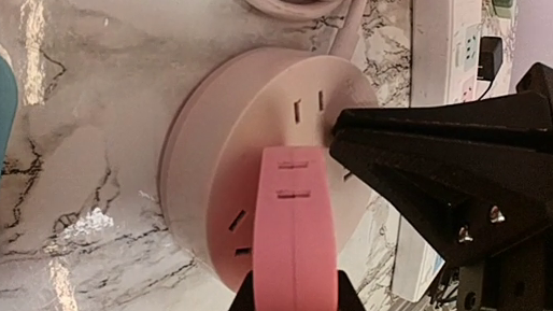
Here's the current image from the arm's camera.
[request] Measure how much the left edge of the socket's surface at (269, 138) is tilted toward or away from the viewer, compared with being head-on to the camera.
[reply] 43° toward
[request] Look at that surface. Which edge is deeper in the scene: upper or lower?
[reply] lower
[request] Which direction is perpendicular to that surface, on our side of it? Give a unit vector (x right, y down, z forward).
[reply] (0.69, 0.21, -0.69)
